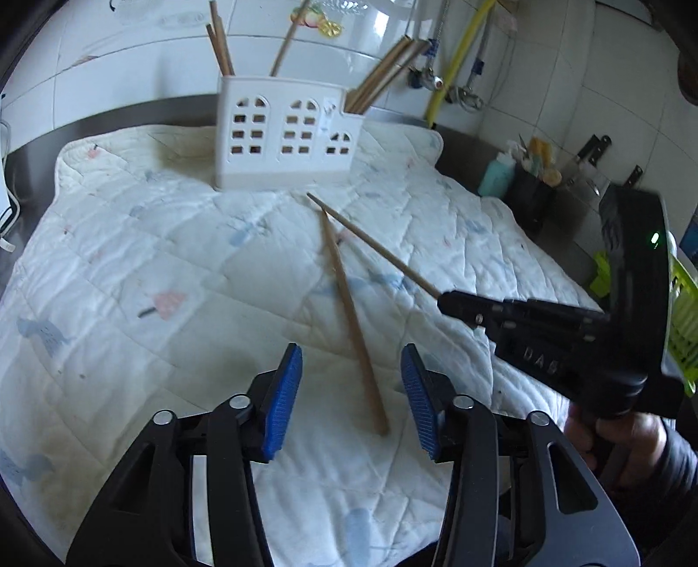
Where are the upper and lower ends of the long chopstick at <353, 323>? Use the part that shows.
<323, 210> and <384, 435>
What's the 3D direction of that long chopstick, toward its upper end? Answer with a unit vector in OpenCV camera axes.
(-0.20, -0.70, 0.69)
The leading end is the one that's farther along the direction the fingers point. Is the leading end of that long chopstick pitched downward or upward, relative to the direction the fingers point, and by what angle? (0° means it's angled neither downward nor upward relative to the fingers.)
30° upward
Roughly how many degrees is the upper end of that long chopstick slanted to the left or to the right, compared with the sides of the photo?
15° to the left
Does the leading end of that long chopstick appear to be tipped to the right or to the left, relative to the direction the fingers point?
To the left
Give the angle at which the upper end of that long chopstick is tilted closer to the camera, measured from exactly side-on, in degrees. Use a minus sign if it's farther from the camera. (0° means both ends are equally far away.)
-43
